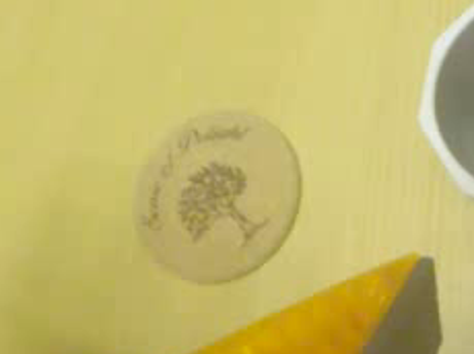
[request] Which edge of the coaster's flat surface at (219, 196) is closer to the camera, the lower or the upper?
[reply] the lower edge
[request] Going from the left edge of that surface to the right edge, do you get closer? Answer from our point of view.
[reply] yes
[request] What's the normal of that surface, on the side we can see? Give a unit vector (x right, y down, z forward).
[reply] [-0.52, -0.39, -0.76]
